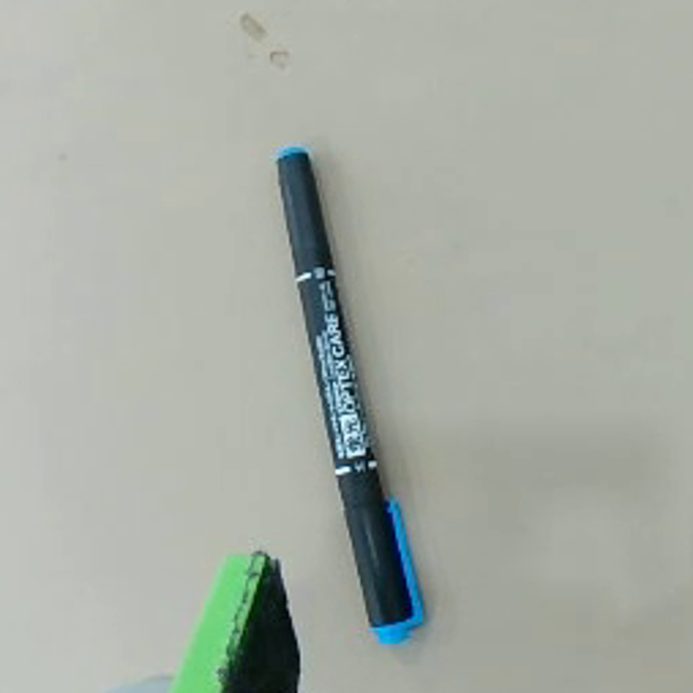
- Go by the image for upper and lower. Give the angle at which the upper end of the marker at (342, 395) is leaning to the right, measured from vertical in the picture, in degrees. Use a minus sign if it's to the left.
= -13
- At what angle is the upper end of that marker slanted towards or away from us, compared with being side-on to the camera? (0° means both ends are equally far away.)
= away by 4°
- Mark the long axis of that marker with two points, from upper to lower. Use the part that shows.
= (289, 148) and (404, 641)
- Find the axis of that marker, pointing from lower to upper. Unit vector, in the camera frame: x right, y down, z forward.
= x=-0.22, y=-0.97, z=0.12
